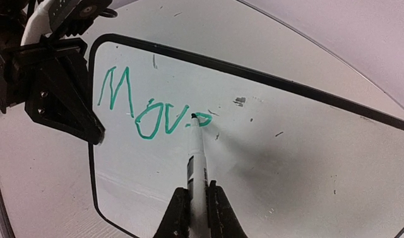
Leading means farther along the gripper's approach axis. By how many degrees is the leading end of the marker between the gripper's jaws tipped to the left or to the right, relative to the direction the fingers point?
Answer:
1 degree left.
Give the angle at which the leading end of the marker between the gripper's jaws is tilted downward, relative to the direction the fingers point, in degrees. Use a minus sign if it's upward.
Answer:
-1
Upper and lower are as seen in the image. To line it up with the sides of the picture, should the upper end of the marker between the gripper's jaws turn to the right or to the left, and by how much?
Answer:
Turn it 2 degrees right.
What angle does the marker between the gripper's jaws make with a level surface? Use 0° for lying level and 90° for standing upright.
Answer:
21 degrees.
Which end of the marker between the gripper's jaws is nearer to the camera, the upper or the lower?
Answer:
Lower.
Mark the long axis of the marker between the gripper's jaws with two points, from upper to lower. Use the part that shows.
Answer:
(195, 113) and (199, 237)
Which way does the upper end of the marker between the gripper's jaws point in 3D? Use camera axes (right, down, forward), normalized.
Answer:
x=-0.04, y=-0.58, z=0.81
